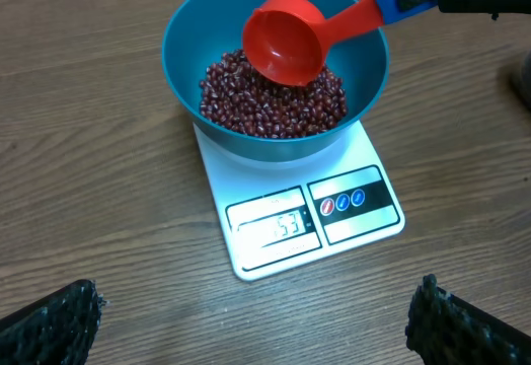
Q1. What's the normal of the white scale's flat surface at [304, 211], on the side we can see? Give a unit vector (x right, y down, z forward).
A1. (0.08, -0.32, -0.94)

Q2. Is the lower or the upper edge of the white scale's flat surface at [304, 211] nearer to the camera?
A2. lower

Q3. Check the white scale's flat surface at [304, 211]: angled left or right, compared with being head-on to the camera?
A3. right

